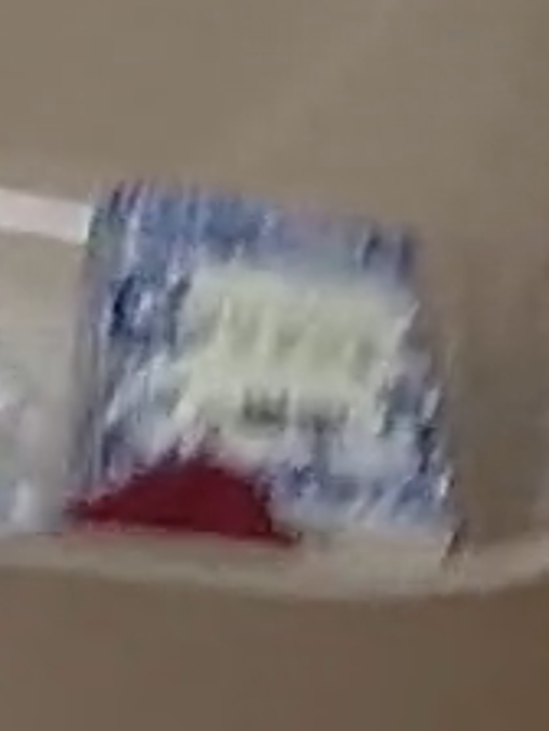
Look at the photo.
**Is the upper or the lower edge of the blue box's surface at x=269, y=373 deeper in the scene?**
The upper edge.

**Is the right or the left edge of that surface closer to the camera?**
The left edge.

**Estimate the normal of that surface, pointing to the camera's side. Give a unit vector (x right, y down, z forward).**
[0.19, -0.75, -0.63]

